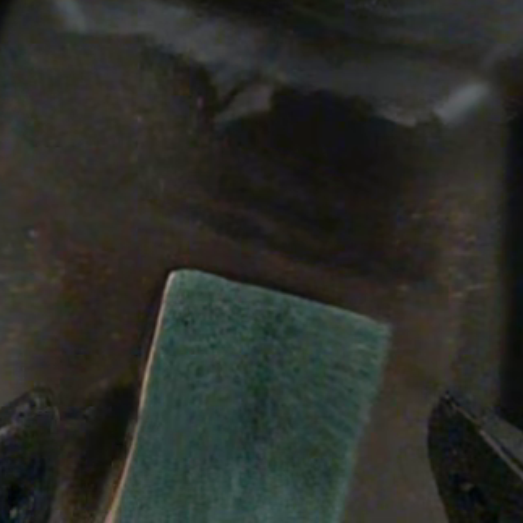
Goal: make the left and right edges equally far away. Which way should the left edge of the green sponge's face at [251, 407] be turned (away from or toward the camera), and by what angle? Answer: turn it 7 degrees away from the camera
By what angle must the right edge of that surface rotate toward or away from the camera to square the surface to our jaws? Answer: turn it 6 degrees toward the camera
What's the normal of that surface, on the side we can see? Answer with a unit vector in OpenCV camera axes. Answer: [0.14, -0.20, -0.97]
